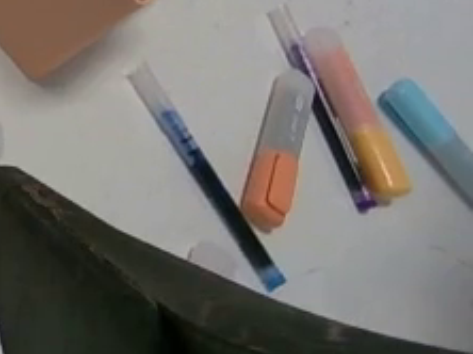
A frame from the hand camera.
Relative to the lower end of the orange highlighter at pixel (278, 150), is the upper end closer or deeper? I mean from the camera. Deeper
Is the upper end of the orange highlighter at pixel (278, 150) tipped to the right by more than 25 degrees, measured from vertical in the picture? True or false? False
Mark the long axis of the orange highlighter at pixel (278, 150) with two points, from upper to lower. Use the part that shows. (297, 71) and (260, 229)
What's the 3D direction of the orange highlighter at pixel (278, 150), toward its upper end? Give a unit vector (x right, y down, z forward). [0.19, -0.73, 0.66]
